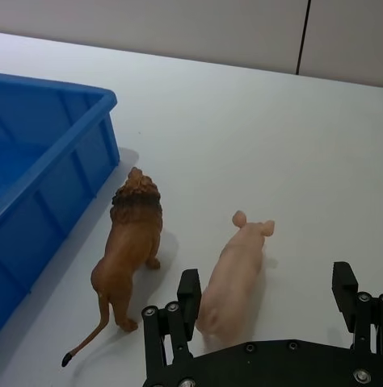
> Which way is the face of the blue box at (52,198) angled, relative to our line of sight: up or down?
down
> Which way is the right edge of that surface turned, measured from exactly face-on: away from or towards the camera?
away from the camera
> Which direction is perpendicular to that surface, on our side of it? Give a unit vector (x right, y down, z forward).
(0.97, 0.20, -0.16)
